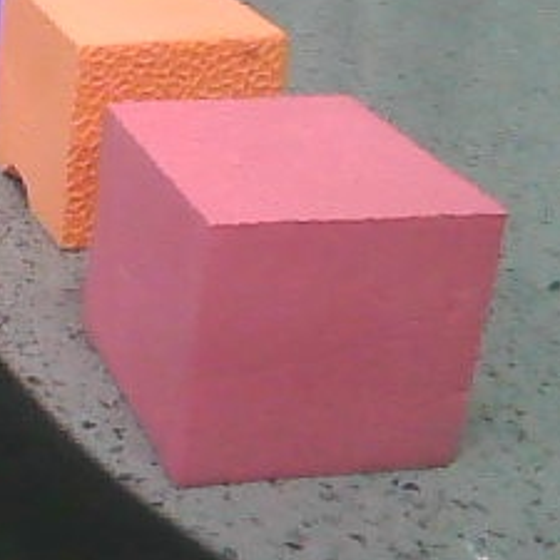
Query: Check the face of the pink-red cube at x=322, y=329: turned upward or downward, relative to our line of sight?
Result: downward
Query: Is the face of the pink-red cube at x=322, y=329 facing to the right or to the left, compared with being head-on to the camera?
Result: to the right
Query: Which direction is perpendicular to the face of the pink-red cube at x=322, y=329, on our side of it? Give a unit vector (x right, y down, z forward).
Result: (0.40, 0.50, -0.77)
